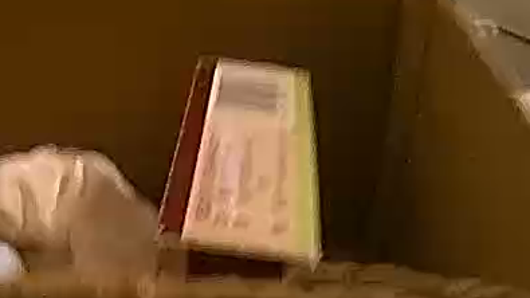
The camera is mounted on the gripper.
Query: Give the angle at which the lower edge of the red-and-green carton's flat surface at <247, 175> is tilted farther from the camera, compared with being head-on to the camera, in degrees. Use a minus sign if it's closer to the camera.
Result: -61
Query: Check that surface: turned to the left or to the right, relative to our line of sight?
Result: Right.
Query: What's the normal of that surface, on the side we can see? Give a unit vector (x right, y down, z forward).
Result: [0.12, -0.89, -0.45]
